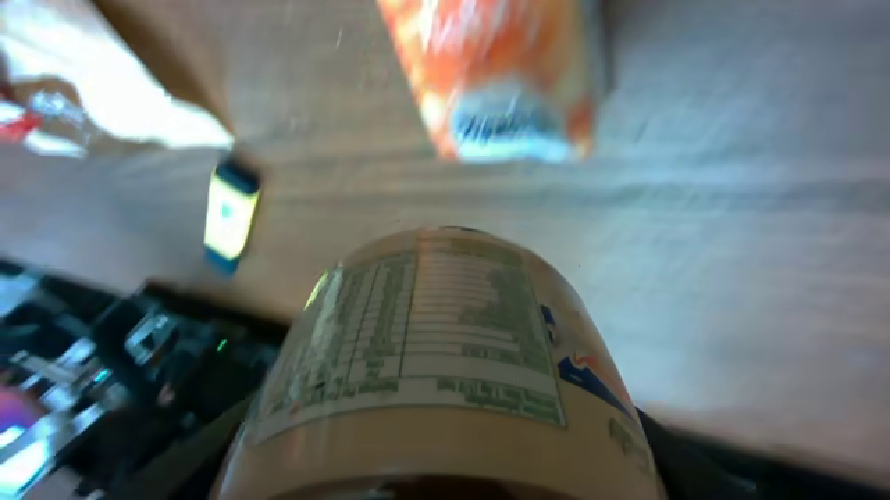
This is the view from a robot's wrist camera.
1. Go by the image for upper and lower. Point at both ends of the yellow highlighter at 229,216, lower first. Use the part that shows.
221,272 and 236,160
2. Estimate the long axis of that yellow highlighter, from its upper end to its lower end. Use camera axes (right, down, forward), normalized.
x=-0.44, y=0.47, z=0.77
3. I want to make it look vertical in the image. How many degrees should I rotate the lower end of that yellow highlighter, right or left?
Turn it 7° right
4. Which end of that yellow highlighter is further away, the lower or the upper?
The lower end
